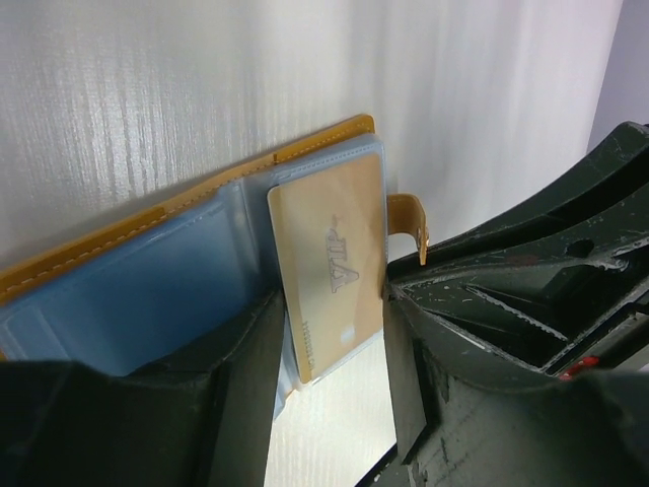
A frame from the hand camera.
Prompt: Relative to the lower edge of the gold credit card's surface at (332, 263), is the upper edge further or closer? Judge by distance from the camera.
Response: closer

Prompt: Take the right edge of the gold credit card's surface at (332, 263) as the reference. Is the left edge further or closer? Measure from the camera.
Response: closer

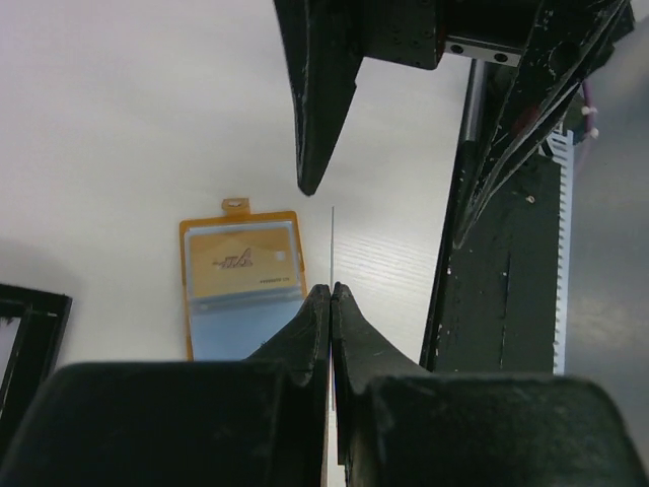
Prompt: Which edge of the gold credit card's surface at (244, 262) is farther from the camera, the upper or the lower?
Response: the upper edge

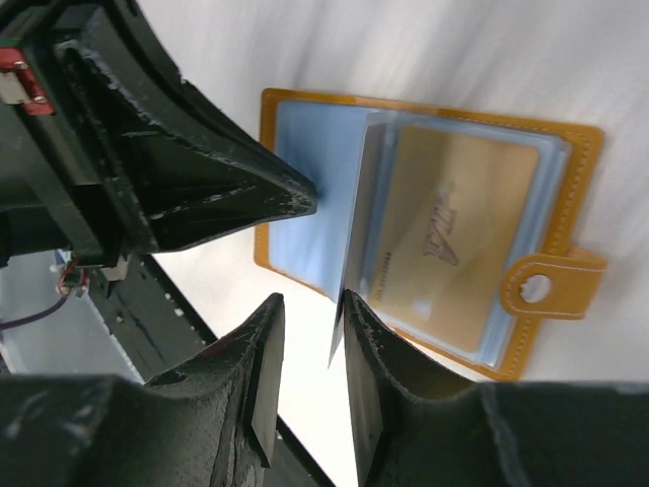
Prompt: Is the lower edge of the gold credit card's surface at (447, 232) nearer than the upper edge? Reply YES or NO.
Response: NO

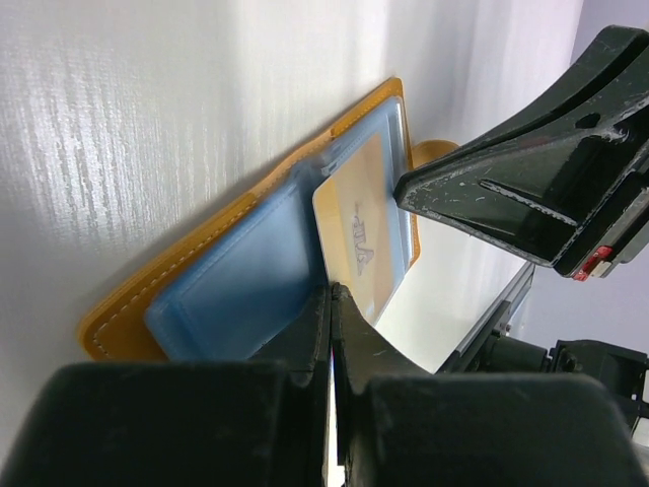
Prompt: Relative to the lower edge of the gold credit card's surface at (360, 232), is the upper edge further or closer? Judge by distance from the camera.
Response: closer

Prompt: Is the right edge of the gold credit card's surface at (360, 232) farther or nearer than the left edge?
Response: farther

